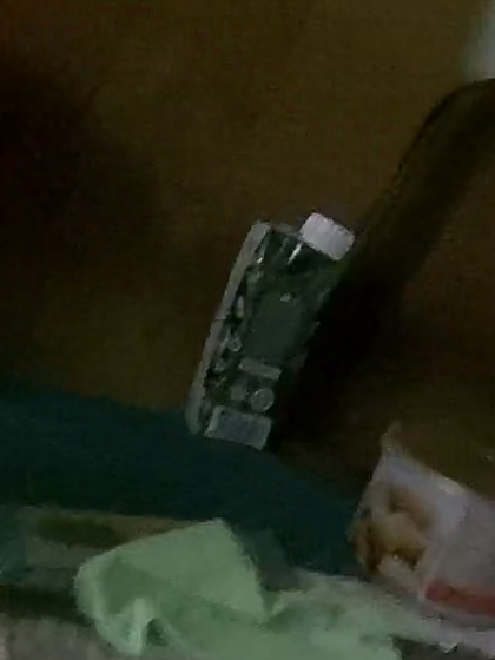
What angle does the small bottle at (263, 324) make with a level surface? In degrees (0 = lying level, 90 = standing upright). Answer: 83°
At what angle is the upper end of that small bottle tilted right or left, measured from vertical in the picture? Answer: 23° right
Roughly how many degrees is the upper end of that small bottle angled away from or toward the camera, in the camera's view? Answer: 4° toward
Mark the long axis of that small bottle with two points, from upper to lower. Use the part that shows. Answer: (312, 210) and (216, 440)
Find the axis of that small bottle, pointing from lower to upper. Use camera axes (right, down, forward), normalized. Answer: [0.36, -0.93, -0.07]
